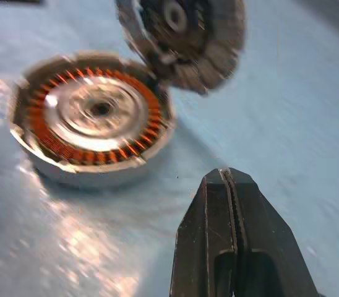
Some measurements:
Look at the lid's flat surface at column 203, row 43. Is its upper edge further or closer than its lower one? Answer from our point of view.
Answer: closer
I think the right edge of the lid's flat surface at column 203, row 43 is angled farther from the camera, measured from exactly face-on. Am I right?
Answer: no
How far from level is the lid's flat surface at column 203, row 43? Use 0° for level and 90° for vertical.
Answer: 84 degrees
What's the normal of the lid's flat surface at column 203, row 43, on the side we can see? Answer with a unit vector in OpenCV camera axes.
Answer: x=-0.74, y=0.56, z=-0.39
